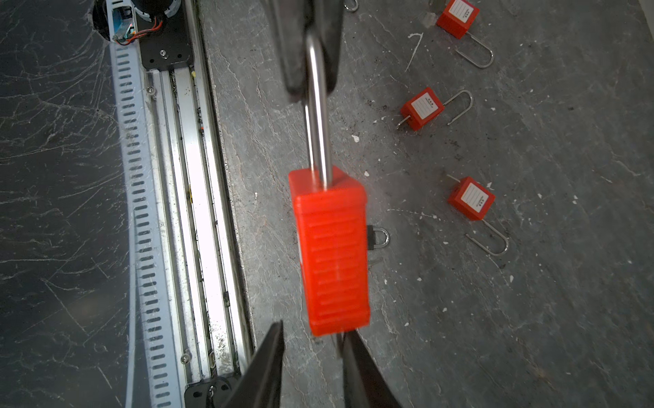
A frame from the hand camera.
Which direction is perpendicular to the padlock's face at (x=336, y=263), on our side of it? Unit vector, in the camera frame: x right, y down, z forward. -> (0.18, 0.30, -0.94)
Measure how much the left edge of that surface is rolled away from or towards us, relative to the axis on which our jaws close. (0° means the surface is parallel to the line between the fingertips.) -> 7 degrees towards
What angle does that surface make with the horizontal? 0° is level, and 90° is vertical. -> 25 degrees
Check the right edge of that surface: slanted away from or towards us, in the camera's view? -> away
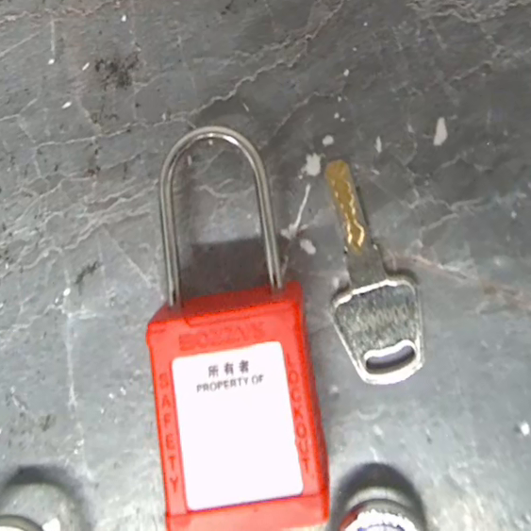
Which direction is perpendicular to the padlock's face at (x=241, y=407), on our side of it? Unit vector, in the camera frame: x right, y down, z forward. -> (-0.11, 0.22, -0.97)
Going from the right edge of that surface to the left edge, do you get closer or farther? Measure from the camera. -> farther
